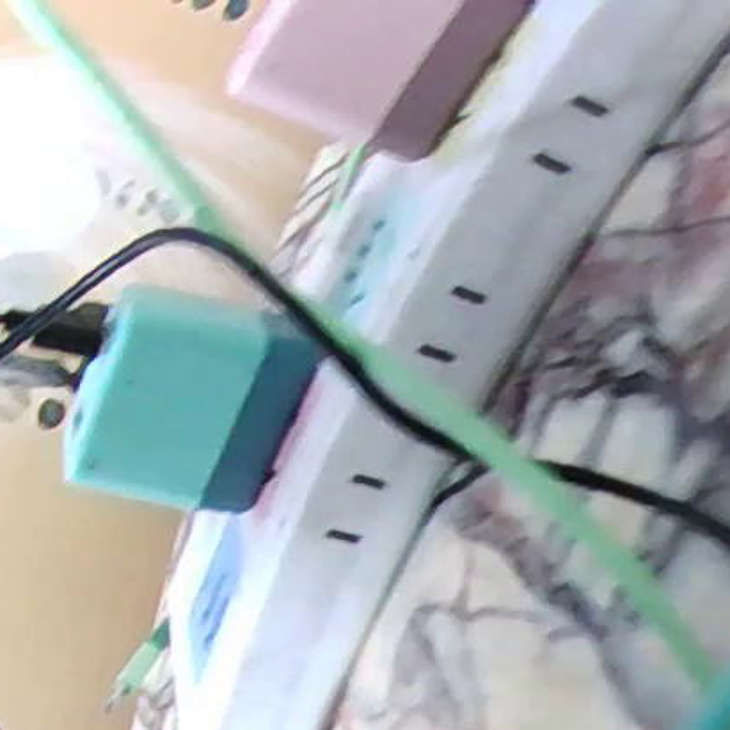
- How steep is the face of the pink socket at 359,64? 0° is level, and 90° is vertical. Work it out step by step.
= Normal (right, down, forward): (0.16, 0.41, -0.90)
Up: (-0.90, -0.33, -0.29)
Result: 89°.
